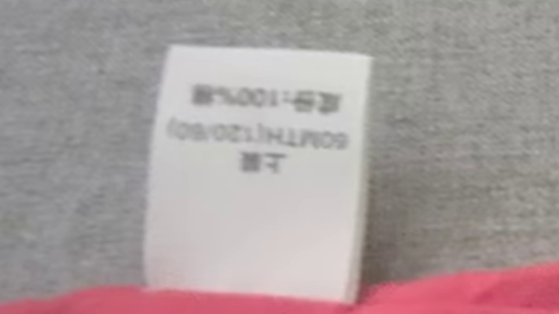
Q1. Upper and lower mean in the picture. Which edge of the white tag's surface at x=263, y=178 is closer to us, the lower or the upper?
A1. upper

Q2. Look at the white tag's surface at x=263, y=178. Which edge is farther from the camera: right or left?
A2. left

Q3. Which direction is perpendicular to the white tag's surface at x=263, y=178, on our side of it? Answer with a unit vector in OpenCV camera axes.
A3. x=-0.41, y=0.15, z=-0.90

